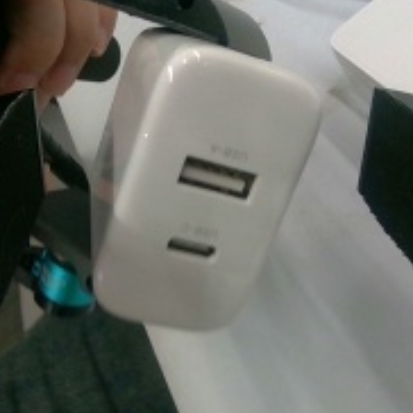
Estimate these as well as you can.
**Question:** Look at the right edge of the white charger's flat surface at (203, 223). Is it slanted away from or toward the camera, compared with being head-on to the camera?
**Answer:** away

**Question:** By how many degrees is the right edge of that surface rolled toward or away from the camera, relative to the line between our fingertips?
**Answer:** away by 4°

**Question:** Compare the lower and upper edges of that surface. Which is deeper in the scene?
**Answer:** lower

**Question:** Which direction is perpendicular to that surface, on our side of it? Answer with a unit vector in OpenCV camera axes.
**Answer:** (0.15, 0.37, -0.92)

